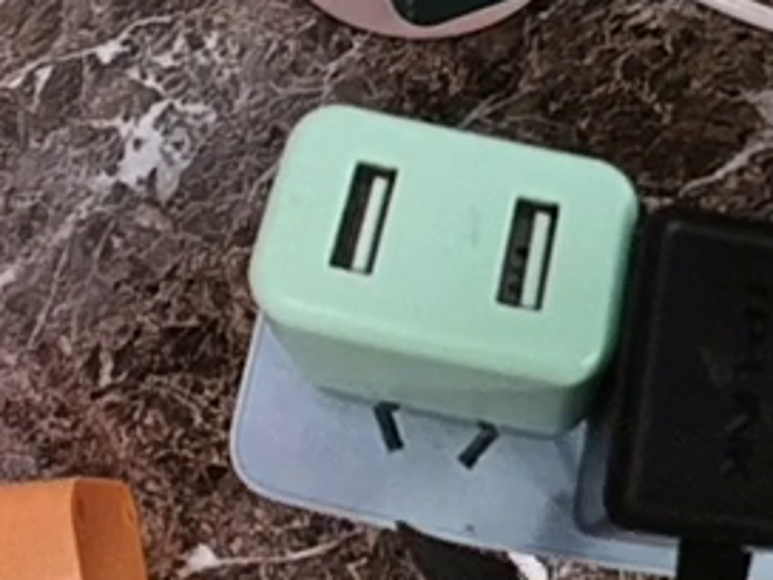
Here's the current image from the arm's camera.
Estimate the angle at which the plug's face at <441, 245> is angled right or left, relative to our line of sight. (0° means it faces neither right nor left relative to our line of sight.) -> Left by 4°
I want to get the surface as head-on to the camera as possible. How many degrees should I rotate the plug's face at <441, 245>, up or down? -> Turn it down by 14°
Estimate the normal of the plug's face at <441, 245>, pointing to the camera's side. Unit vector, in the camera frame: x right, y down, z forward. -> (-0.13, -0.20, -0.97)
